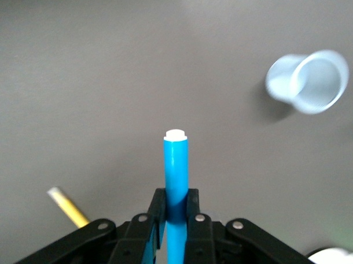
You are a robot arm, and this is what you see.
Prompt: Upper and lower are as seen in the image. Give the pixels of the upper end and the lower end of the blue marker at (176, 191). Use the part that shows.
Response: (176, 129) and (175, 263)

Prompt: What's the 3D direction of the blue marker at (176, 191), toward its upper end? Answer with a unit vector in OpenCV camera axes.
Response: (0.01, -0.98, -0.18)

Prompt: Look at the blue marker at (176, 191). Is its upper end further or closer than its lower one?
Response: Closer.

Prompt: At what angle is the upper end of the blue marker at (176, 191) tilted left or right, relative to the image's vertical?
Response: 0°.

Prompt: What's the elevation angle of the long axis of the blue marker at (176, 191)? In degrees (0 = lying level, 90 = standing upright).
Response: 7°.

